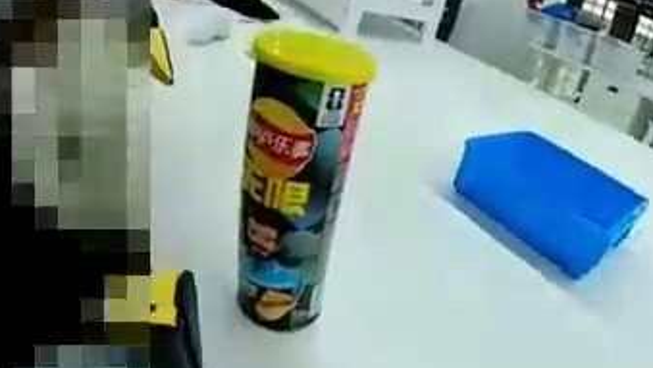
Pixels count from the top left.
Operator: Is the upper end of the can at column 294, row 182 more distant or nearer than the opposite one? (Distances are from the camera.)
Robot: nearer
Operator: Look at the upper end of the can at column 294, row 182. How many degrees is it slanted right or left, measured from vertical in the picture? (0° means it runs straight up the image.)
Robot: 9° right
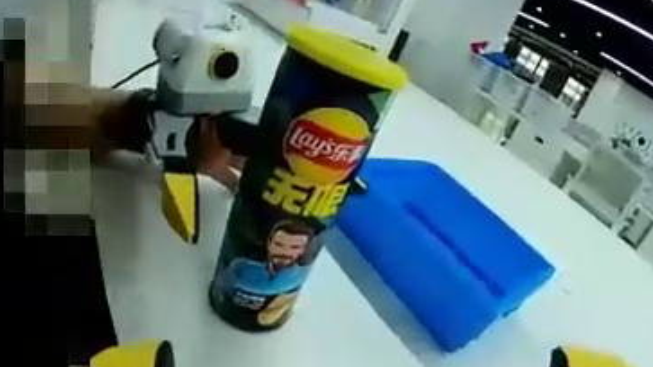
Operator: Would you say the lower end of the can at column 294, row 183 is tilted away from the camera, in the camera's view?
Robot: yes
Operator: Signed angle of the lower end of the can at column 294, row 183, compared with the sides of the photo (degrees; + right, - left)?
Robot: -21
